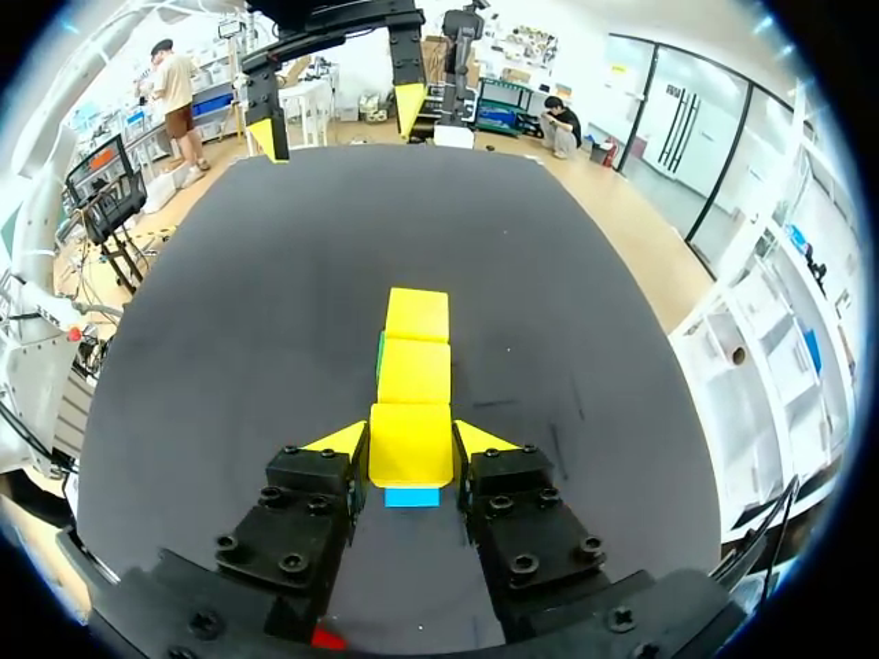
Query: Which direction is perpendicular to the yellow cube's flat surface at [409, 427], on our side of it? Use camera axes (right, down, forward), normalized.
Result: (0.17, -0.75, -0.64)
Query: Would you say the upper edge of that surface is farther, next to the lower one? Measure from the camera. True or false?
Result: true
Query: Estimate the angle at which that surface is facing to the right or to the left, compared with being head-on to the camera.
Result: 6 degrees to the right
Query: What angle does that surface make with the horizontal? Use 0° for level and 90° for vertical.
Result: 14 degrees
